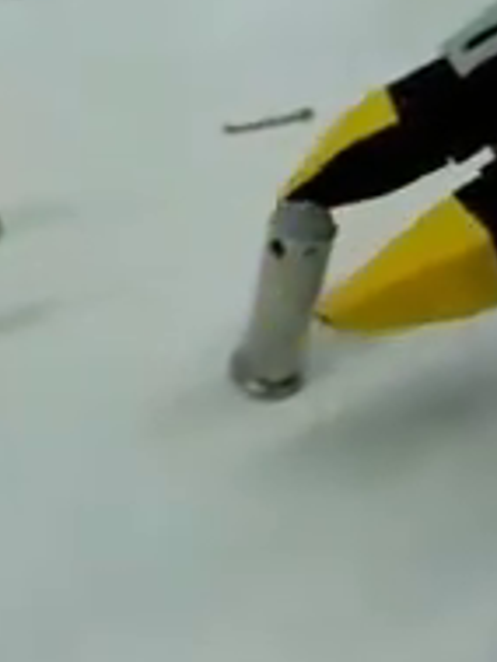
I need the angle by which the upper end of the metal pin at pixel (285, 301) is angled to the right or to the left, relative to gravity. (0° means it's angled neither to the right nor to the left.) 0°
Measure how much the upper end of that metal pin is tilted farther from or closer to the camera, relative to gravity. Farther by 3°
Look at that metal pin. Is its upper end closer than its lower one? Yes
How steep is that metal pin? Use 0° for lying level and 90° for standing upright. 87°
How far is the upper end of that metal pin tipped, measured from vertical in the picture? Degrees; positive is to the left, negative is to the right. -14
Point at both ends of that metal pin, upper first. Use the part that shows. (308, 203) and (260, 398)
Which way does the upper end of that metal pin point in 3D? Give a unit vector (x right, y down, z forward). [0.15, -0.72, -0.68]
